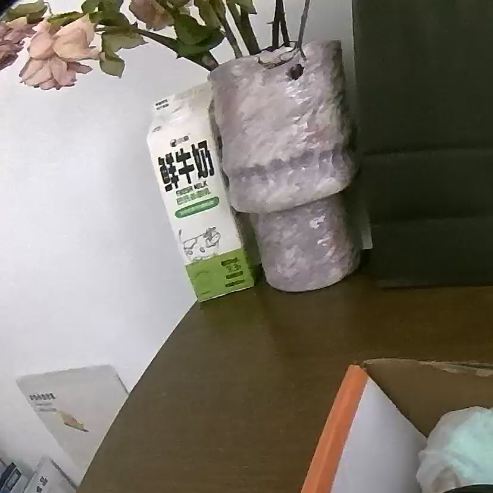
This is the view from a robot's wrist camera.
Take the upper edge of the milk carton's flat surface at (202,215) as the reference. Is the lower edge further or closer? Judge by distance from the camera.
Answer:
Further.
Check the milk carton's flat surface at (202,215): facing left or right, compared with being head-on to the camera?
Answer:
Left.
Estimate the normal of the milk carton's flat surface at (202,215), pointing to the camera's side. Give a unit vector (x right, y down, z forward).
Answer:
(-0.17, 0.35, -0.92)
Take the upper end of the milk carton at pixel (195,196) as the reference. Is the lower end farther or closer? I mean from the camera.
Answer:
Farther.
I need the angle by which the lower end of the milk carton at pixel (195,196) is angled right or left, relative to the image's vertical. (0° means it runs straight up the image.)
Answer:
Right by 16 degrees.
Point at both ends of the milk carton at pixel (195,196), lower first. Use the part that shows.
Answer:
(228,296) and (171,95)
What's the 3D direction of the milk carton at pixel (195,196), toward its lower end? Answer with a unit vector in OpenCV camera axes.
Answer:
(0.32, 0.91, 0.28)
